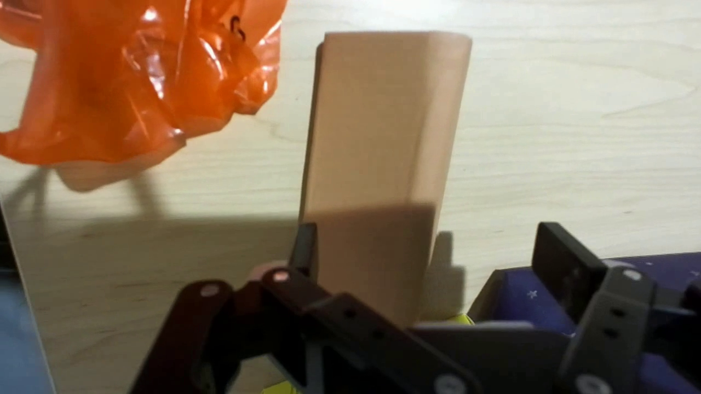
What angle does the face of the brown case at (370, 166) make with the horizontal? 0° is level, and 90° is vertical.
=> 51°.
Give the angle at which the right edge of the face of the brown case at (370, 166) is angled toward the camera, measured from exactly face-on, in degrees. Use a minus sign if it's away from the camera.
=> 42
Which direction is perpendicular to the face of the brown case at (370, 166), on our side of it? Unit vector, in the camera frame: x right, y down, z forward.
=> x=-0.70, y=0.09, z=-0.71
